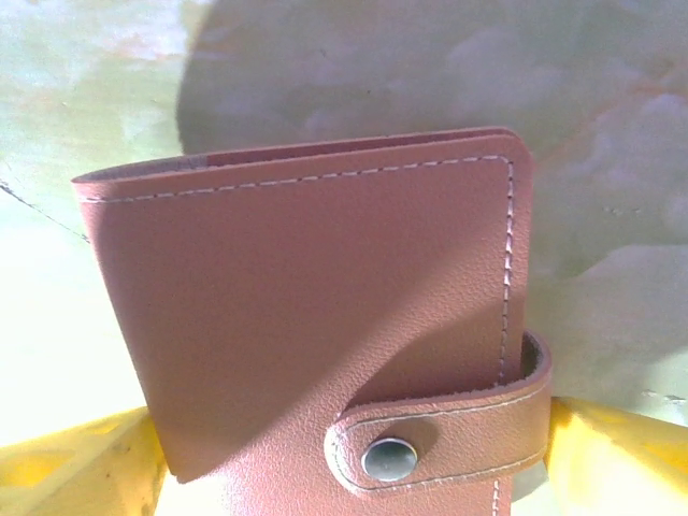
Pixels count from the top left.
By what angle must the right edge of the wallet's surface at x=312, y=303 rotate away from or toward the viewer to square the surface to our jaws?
turn it 2 degrees toward the viewer
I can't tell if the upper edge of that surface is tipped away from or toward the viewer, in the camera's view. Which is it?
toward
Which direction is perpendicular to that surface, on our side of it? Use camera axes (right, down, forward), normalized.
x=0.03, y=0.37, z=-0.93
